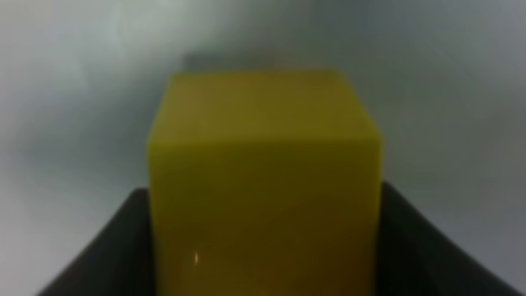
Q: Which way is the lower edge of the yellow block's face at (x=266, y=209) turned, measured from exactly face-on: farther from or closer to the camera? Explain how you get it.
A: Normal (right, down, forward): x=0.08, y=0.34, z=-0.94
Result: Farther
